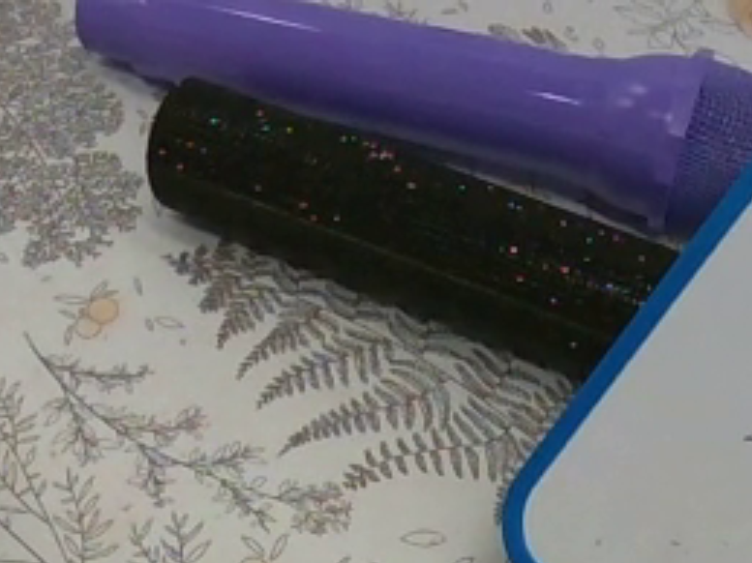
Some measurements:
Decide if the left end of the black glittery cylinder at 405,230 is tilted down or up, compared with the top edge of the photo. Up.
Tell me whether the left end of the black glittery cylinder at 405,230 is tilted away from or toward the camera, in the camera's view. Away from the camera.
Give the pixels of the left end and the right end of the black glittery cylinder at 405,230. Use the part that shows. 150,137 and 648,320
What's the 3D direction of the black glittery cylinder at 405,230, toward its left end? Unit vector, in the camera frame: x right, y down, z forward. x=-0.89, y=-0.32, z=0.33
